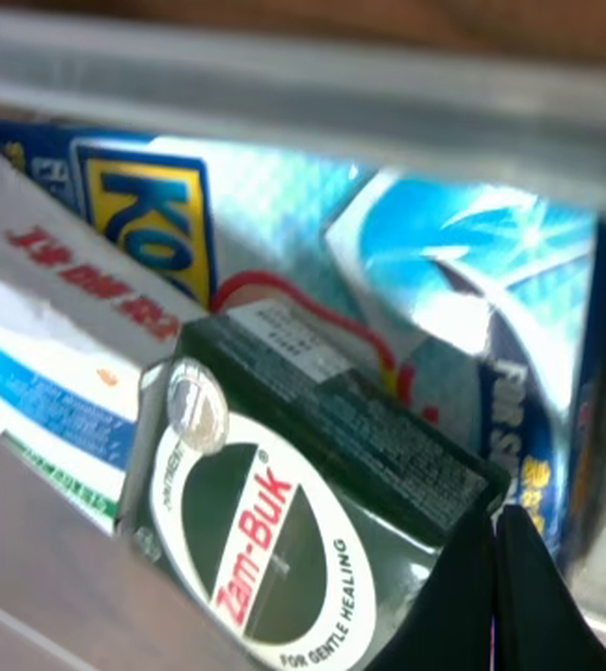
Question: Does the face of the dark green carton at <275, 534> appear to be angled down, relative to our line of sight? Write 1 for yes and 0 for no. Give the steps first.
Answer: Normal (right, down, forward): x=-0.62, y=0.18, z=-0.76
Result: 1

